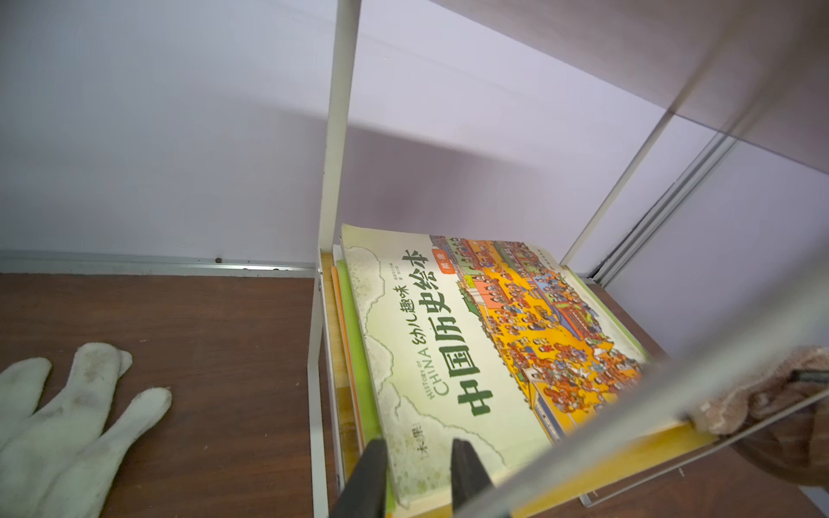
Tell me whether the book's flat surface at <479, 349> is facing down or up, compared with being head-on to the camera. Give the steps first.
Normal (right, down, forward): x=0.27, y=-0.76, z=-0.59
Result: up
